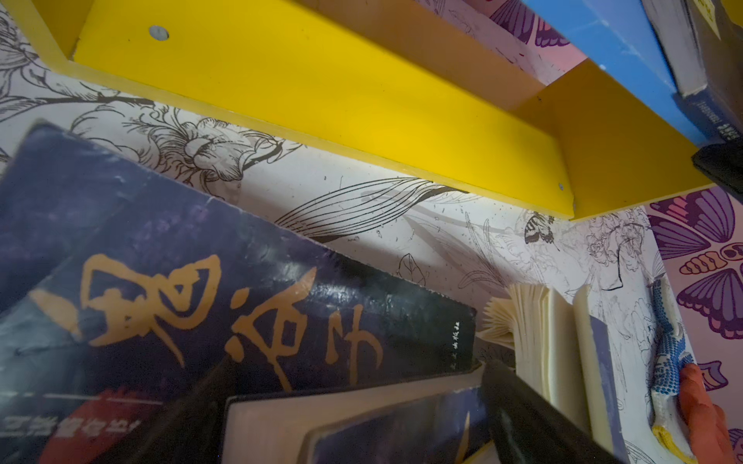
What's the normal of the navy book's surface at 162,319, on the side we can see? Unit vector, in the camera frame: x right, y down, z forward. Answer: x=0.56, y=-0.01, z=-0.83
